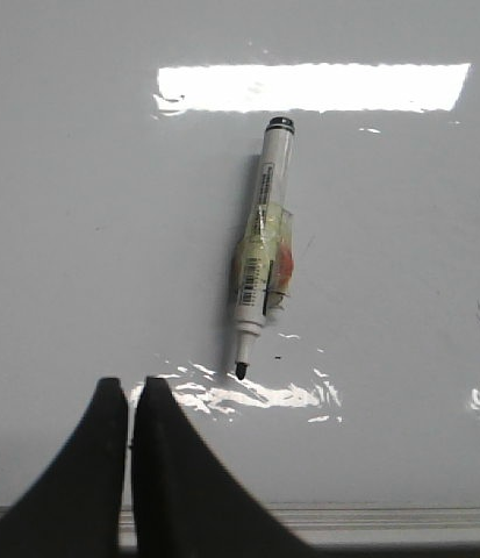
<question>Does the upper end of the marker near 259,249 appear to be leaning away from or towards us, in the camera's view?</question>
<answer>Away.</answer>
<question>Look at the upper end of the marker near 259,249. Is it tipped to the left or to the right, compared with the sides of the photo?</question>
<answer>Right.</answer>
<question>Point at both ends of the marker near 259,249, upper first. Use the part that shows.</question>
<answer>280,117 and 240,379</answer>
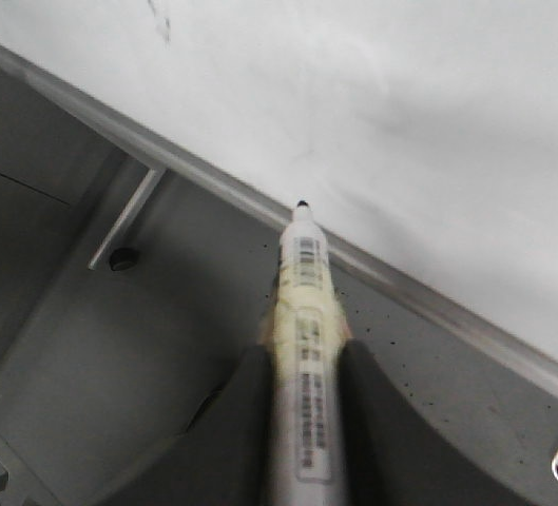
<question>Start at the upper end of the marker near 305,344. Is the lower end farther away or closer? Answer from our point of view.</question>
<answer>Closer.</answer>
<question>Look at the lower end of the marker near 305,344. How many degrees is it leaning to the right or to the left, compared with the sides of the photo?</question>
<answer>1° right.</answer>
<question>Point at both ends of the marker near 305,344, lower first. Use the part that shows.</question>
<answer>308,505 and 304,201</answer>
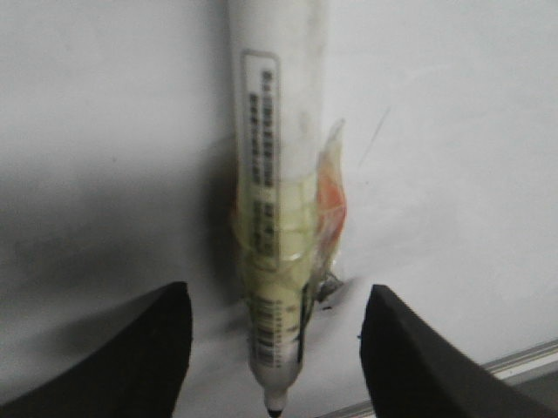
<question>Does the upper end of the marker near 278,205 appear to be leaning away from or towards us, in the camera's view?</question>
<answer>Towards.</answer>
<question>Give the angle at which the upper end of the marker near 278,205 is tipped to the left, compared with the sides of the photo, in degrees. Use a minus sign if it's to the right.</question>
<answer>1</answer>
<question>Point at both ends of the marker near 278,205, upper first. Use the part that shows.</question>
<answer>276,0 and 280,416</answer>
